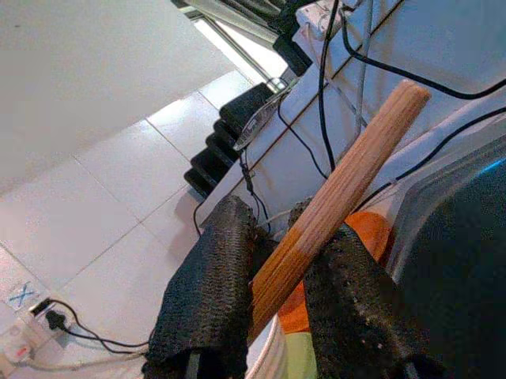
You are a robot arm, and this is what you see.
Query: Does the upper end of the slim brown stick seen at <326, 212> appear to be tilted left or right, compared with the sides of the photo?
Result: Right.
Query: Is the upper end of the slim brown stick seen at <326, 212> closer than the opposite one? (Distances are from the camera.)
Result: No.
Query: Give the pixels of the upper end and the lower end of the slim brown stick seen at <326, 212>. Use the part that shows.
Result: <417, 84> and <239, 333>
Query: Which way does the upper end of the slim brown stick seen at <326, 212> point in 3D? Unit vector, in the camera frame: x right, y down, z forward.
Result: (0.60, -0.78, 0.17)
